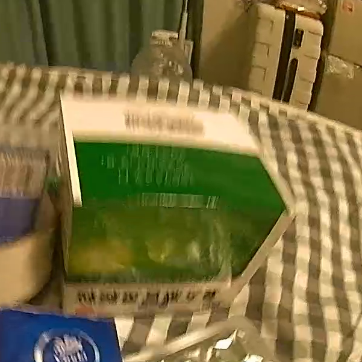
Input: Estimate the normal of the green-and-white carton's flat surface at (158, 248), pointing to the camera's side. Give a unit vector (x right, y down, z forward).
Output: [0.27, 0.63, -0.73]
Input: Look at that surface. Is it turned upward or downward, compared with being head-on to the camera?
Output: down
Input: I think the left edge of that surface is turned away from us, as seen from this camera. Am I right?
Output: nope
